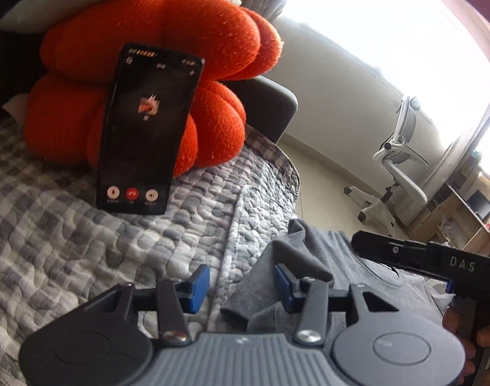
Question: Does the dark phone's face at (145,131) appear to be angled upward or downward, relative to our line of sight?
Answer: Down

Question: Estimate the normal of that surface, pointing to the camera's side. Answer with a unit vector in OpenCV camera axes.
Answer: (0.42, 0.45, -0.79)

